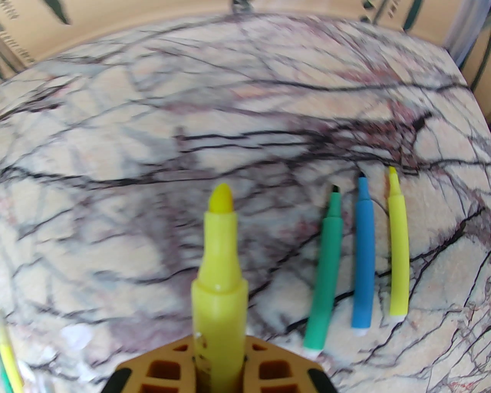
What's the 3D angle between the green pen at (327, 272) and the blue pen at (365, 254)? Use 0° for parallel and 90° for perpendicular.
6°
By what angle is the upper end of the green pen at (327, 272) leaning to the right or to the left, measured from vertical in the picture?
right by 8°
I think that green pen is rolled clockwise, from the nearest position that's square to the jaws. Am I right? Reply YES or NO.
YES
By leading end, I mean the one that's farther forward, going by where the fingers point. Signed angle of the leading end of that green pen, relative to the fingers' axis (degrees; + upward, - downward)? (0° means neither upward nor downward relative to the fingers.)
45
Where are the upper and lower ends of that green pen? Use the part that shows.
(335, 185) and (310, 357)
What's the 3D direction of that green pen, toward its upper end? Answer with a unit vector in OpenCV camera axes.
(0.16, -0.93, 0.33)
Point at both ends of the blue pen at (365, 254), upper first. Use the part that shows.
(360, 173) and (359, 335)
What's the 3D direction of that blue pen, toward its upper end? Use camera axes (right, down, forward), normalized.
(0.07, -0.94, 0.34)
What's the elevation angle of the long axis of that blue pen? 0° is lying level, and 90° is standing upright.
2°
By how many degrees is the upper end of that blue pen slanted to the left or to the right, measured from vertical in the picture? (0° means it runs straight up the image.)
0°
